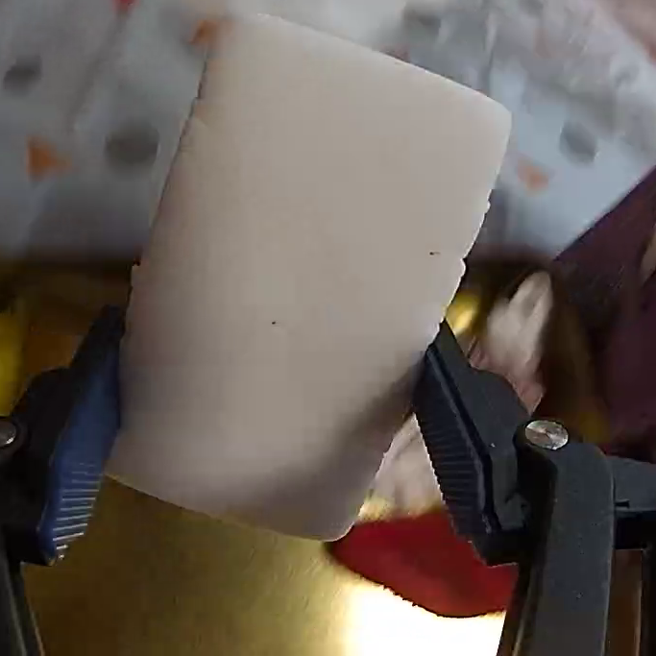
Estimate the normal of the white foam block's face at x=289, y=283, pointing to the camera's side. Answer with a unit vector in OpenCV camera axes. x=0.05, y=0.23, z=-0.97
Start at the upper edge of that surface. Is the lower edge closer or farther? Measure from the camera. Farther
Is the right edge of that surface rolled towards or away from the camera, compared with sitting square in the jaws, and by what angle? Towards by 4 degrees
